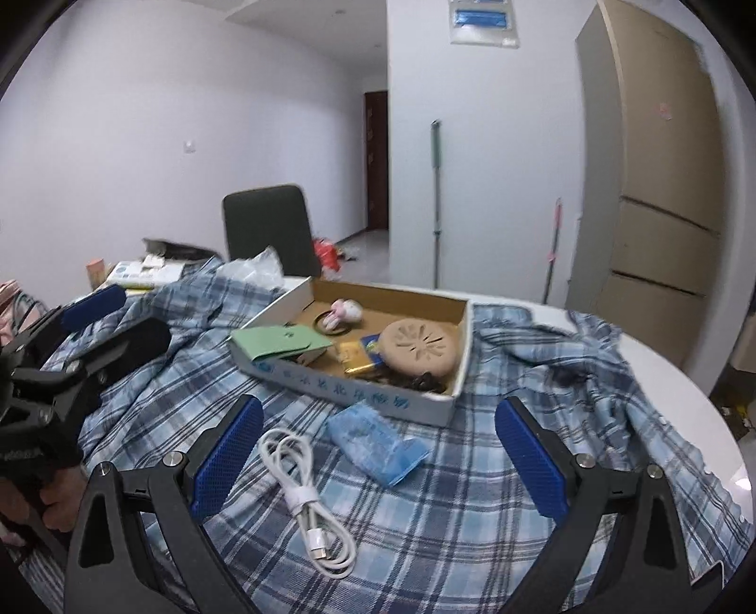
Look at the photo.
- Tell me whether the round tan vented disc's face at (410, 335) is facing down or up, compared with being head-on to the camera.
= up
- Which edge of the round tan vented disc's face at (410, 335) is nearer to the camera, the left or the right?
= left
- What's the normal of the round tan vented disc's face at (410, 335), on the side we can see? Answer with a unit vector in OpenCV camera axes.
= x=0.12, y=-0.81, z=-0.58
